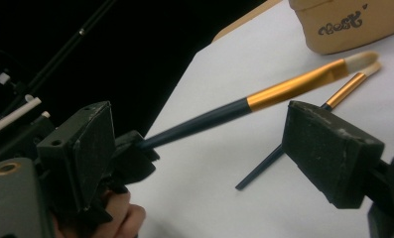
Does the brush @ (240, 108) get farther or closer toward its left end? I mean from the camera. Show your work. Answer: Ends: left (137, 148); right (378, 54)
Axis, right to left (right, down, forward): [-0.81, 0.33, 0.49]
Result: farther
